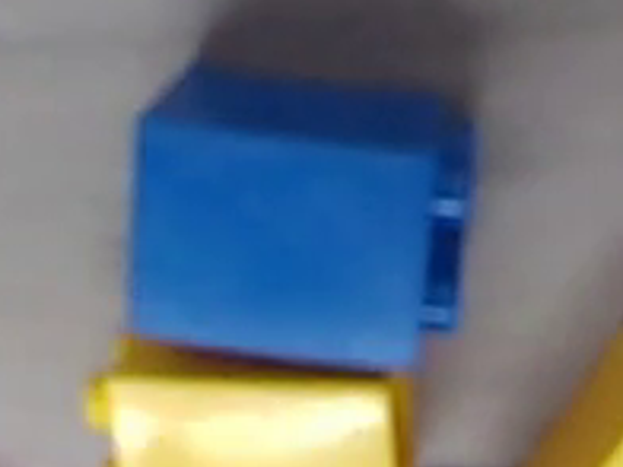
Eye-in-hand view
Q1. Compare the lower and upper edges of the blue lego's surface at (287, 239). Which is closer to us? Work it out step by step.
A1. Normal (right, down, forward): [-0.14, 0.36, -0.92]
Result: The upper edge.

